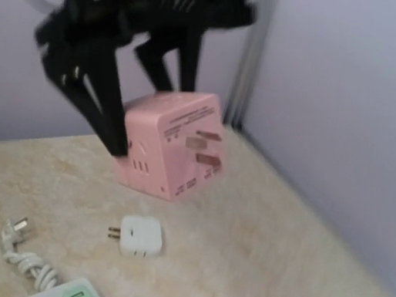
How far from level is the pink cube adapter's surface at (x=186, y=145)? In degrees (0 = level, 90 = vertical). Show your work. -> Normal (right, down, forward): [0.71, 0.13, -0.69]
Up: [0.26, -0.83, -0.50]
Result: 65°
